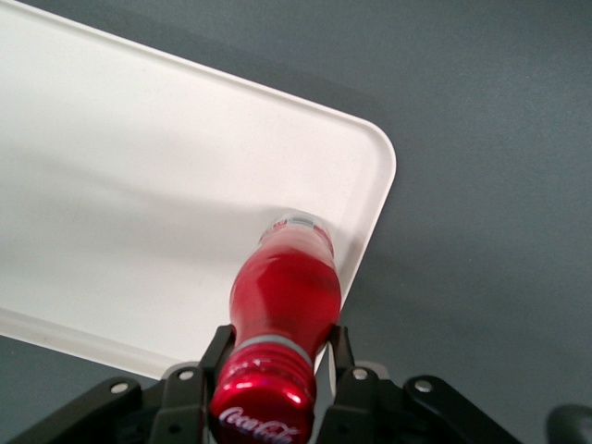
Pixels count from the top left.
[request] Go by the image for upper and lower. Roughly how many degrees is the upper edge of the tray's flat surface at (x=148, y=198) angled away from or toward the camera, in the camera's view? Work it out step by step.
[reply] Normal (right, down, forward): x=-0.02, y=0.27, z=-0.96
Result: 13 degrees toward.
